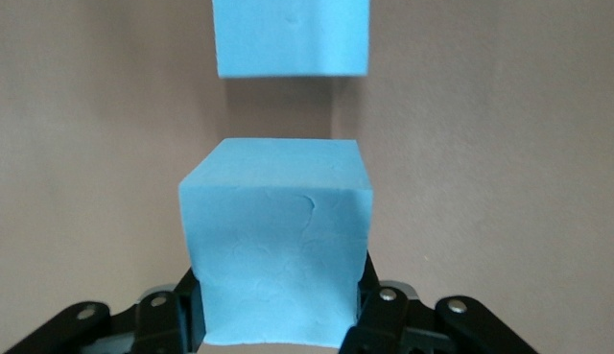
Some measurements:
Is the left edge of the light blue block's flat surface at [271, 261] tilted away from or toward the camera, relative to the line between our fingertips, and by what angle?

4° away.

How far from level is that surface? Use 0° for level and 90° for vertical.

2°.

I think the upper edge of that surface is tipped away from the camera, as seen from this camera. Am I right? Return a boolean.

False

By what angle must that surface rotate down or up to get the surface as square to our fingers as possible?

Turn it 7° up.

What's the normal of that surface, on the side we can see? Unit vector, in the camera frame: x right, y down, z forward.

[-0.06, 0.37, -0.93]

